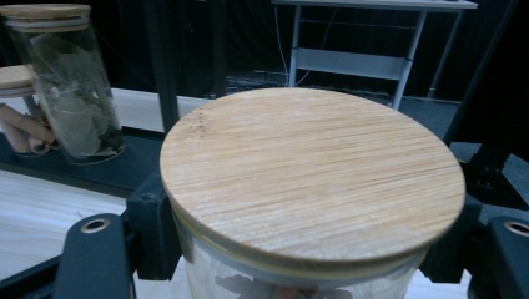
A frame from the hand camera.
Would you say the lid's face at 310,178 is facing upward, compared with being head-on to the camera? yes
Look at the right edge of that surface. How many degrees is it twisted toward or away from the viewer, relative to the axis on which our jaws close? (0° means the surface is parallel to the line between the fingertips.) away by 2°
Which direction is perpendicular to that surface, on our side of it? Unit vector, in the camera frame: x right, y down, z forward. [0.04, -0.80, -0.60]
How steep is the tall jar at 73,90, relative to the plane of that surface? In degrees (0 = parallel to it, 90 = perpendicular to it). 85°
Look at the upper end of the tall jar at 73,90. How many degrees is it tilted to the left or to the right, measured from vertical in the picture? left by 17°
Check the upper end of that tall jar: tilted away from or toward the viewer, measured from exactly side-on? toward
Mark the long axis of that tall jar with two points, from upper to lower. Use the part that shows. 46,4 and 95,163
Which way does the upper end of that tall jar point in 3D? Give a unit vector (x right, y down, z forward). [0.07, -0.85, -0.52]
